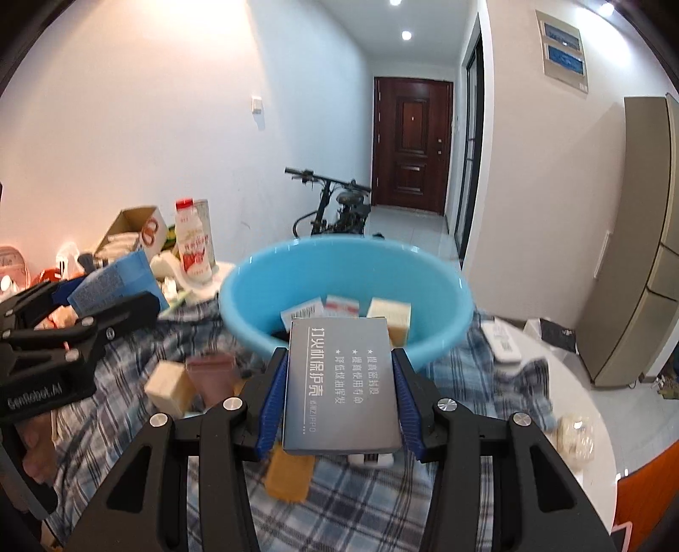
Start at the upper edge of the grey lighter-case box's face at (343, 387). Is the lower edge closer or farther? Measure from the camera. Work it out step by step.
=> Normal (right, down, forward): x=0.03, y=-0.70, z=-0.71
Result: Closer.
